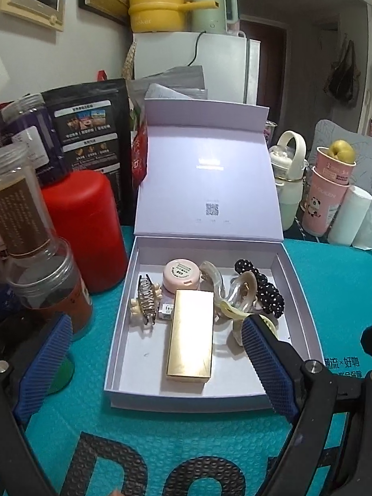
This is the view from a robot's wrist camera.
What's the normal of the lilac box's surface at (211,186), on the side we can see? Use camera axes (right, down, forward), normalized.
x=0.06, y=-0.31, z=-0.95
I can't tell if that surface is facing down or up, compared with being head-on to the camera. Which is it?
up
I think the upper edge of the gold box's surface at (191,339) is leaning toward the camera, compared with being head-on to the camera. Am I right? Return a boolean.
false
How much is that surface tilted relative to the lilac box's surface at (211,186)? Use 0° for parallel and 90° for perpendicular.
20 degrees
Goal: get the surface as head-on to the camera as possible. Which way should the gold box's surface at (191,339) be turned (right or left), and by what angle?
turn it 7 degrees left
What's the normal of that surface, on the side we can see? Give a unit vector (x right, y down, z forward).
x=0.08, y=-0.61, z=-0.79
